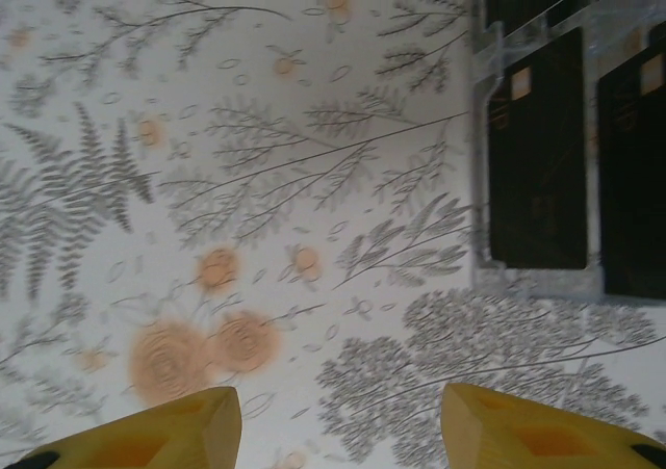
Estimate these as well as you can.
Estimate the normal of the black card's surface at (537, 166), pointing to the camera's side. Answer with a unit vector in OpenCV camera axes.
x=-0.93, y=-0.04, z=-0.36
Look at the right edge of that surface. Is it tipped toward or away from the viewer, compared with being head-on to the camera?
toward
